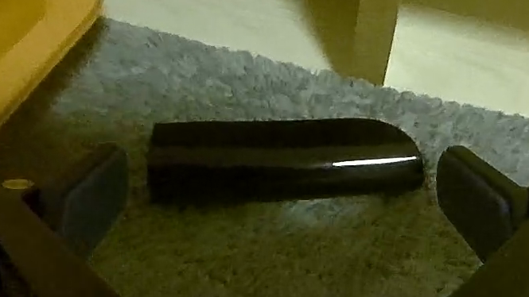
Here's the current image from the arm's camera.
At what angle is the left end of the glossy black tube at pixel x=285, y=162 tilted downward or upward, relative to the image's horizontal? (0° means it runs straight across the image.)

Down by 2 deg.

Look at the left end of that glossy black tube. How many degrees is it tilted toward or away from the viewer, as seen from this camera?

0 deg.

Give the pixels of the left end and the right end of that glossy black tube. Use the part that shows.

x=146, y=164 and x=423, y=154

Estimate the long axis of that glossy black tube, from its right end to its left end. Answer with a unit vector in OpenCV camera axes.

x=-1.00, y=0.03, z=0.03

